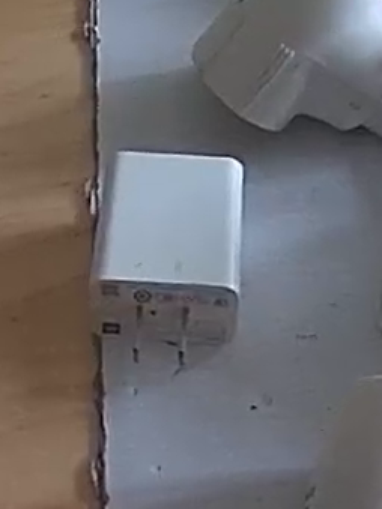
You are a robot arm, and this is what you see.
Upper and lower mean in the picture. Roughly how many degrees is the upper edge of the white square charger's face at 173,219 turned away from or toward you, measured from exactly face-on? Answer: 42° away
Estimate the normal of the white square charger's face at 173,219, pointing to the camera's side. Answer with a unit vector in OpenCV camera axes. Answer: x=0.02, y=-0.64, z=-0.77
